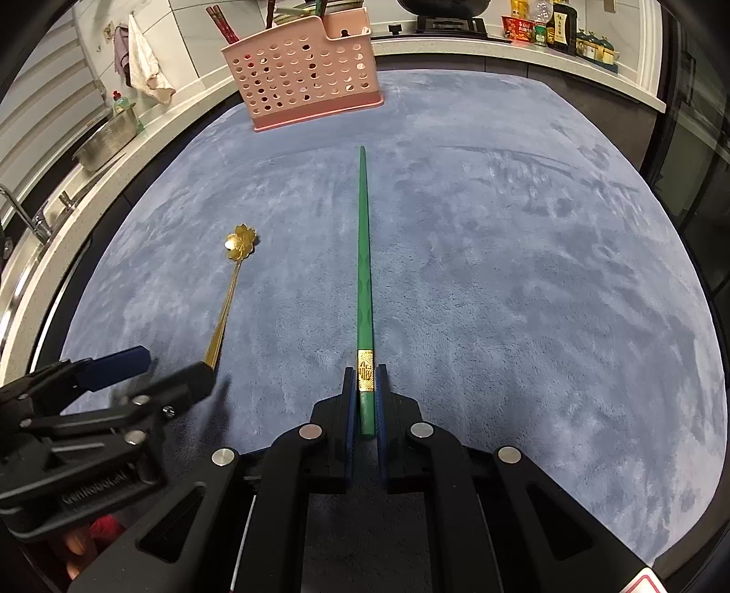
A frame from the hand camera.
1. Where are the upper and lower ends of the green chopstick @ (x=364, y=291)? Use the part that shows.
(x=363, y=146) and (x=366, y=436)
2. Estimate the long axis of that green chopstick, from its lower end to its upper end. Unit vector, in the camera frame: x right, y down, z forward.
x=-0.01, y=-0.83, z=0.56
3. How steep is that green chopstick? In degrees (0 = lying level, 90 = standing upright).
1 deg
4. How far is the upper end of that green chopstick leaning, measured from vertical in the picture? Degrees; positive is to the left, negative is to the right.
1
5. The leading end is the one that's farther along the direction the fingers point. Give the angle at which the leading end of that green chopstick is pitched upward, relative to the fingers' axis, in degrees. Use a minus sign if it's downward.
43
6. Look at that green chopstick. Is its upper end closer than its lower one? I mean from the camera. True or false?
false
